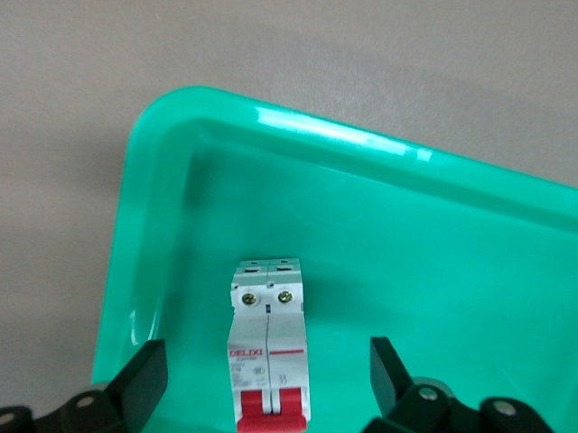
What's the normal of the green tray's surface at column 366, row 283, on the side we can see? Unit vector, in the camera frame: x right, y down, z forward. x=0.01, y=0.22, z=-0.97
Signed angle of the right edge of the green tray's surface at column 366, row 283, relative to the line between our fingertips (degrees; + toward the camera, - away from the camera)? 0
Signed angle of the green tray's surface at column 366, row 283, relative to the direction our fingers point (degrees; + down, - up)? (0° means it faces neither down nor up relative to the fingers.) 7
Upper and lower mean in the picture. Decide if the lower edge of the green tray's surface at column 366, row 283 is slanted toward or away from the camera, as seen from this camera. away
